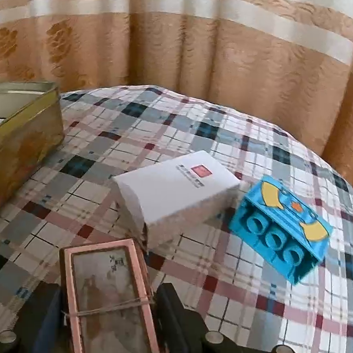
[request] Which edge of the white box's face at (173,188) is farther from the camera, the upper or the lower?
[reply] upper
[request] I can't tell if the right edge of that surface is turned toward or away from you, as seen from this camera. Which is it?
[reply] away
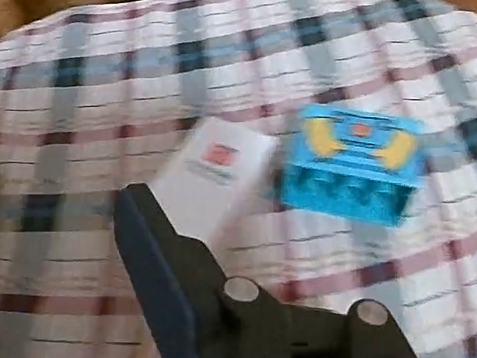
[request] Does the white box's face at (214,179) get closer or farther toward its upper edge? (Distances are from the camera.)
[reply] farther
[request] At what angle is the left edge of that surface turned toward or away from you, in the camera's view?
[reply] away by 2 degrees
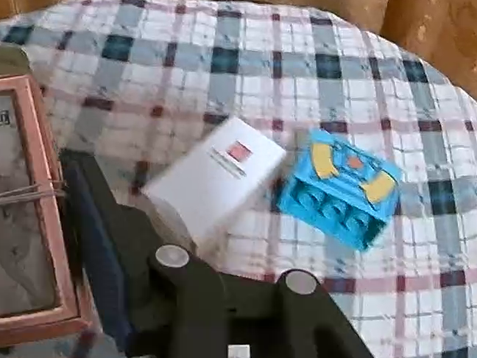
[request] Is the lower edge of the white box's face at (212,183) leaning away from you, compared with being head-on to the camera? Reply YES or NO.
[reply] NO
